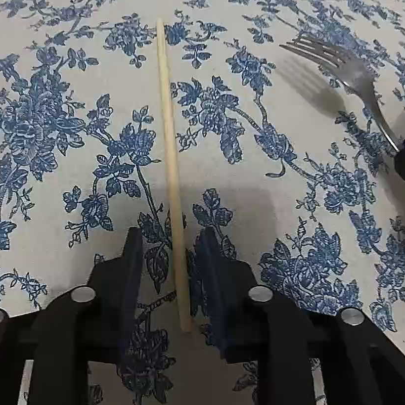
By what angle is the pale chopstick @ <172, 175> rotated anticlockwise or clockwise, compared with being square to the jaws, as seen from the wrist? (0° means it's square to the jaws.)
6° anticlockwise.

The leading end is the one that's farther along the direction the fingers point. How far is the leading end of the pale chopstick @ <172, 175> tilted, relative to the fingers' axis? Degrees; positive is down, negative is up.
-47

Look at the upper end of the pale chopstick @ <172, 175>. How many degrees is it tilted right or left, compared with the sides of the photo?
5° left.

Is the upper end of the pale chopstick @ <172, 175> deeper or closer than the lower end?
Deeper.

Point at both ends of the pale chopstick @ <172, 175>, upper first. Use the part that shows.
<159, 18> and <185, 332>

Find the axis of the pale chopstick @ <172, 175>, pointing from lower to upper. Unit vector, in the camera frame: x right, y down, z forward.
(-0.11, -0.94, 0.33)

